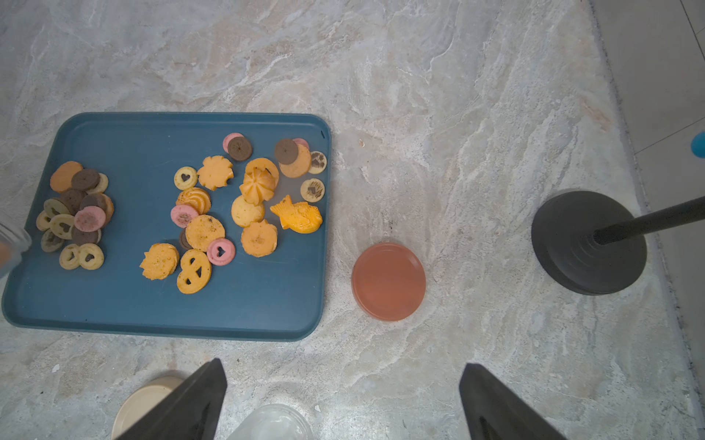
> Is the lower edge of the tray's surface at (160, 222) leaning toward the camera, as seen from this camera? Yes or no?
Yes
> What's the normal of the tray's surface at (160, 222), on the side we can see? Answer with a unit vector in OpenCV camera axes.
x=0.01, y=-0.29, z=-0.96
